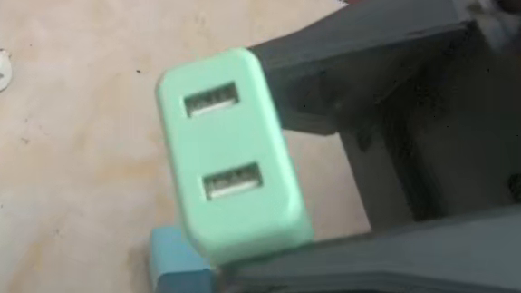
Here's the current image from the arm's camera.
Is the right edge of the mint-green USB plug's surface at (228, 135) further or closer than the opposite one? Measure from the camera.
closer
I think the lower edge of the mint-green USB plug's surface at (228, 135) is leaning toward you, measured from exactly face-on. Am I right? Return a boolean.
true
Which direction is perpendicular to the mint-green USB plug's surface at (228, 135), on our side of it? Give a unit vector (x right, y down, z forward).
x=-0.13, y=-0.25, z=-0.96
